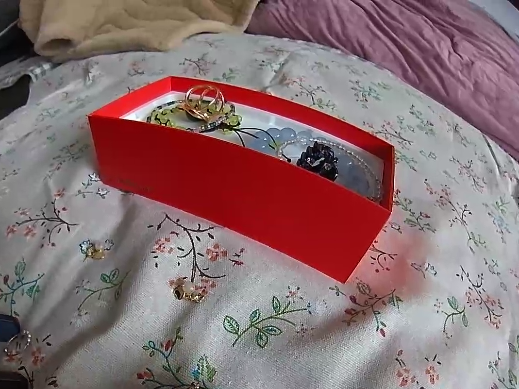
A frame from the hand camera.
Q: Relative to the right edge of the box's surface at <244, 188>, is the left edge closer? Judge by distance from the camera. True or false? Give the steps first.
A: Normal (right, down, forward): x=-0.38, y=0.47, z=-0.80
Result: false
